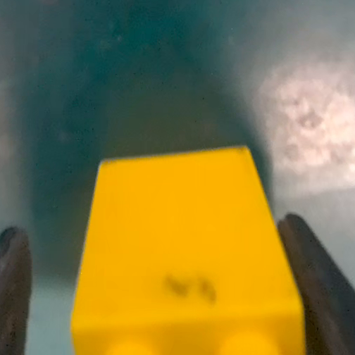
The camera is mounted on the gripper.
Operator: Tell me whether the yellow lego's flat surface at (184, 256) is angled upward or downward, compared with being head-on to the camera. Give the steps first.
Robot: Normal (right, down, forward): x=-0.08, y=-0.79, z=-0.61
Result: up
